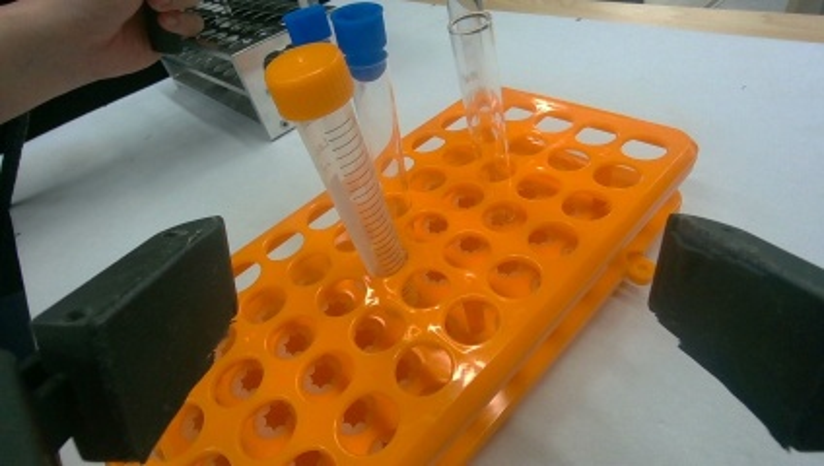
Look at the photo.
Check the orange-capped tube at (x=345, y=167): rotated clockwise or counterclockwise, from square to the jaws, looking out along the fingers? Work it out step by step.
Ends: lower (x=389, y=274); upper (x=296, y=48)
Axis, upper to lower (right, down, forward): x=0.19, y=0.63, z=0.75
Fingers: x=-0.01, y=-0.31, z=0.95
Result: counterclockwise
